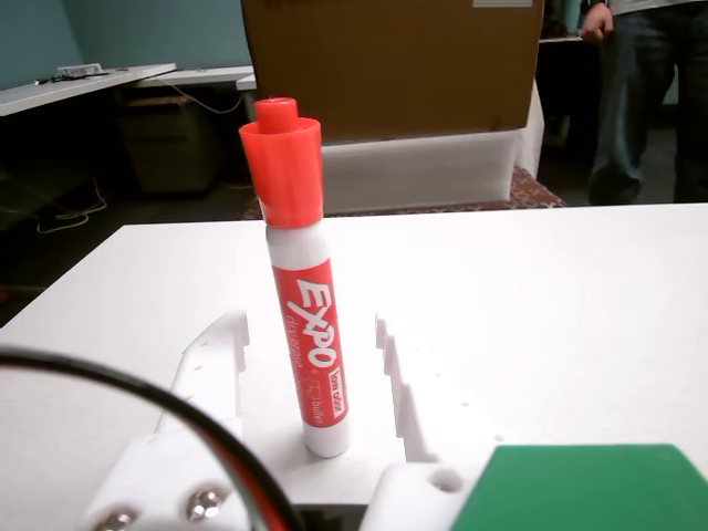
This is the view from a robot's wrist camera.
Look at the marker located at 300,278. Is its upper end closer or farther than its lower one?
Closer.

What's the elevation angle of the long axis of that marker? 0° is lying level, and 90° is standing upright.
88 deg.

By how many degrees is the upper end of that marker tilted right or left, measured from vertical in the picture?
Left by 12 deg.

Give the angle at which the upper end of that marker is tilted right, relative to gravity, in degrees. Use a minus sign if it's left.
-2

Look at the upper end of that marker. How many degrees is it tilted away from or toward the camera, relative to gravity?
Toward the camera by 1 deg.

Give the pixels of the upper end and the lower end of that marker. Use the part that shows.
262,100 and 337,455

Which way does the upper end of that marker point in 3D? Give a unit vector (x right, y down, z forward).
(-0.09, -0.82, -0.57)

